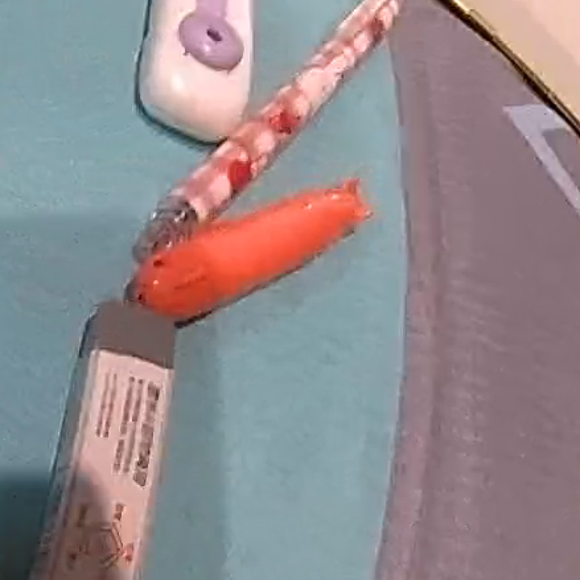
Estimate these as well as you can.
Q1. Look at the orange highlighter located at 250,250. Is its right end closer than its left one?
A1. no

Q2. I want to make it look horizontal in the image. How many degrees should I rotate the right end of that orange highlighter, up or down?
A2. turn it down by 26°

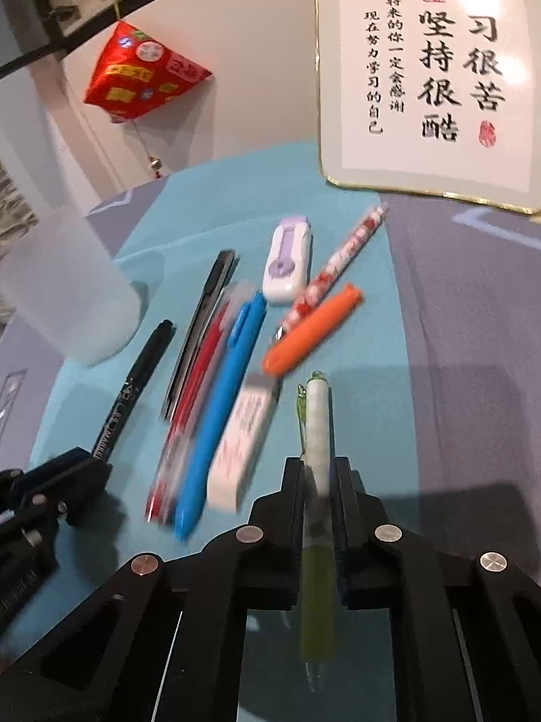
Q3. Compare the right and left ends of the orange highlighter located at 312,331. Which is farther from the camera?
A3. right

